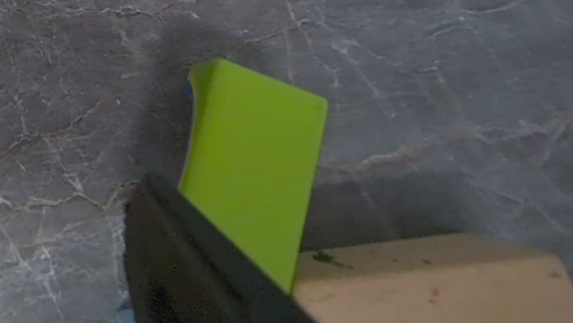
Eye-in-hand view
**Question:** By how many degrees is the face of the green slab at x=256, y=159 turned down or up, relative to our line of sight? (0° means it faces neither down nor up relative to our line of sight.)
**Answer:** 0 degrees.

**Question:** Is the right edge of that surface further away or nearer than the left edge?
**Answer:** Further away.

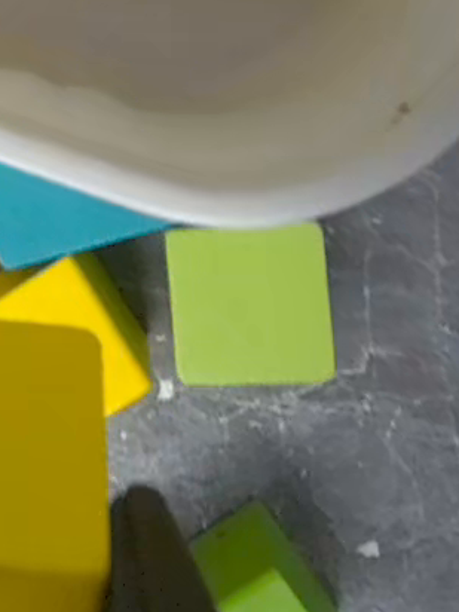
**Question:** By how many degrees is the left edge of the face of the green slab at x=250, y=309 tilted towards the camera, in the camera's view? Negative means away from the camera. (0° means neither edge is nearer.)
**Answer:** 7

